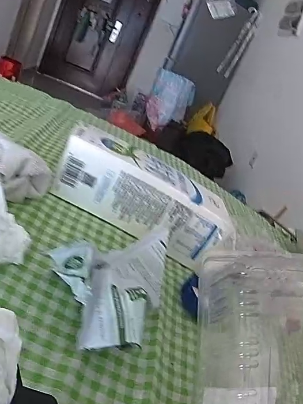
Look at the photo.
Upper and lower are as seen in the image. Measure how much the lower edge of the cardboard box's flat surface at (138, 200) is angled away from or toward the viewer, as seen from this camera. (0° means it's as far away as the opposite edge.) 23° away from the viewer.
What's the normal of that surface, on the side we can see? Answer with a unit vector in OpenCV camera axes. [0.02, 0.39, -0.92]
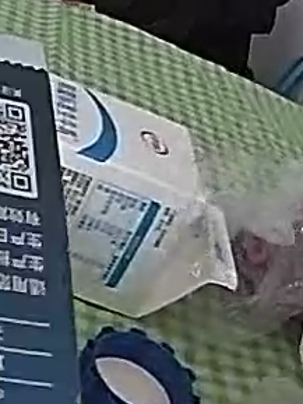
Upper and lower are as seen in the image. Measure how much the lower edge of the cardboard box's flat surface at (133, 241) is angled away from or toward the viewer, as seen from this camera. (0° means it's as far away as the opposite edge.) 34° away from the viewer.
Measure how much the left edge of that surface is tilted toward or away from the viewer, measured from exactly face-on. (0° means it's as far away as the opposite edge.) 6° toward the viewer.
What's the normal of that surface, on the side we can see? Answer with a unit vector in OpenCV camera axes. [0.11, 0.52, -0.85]
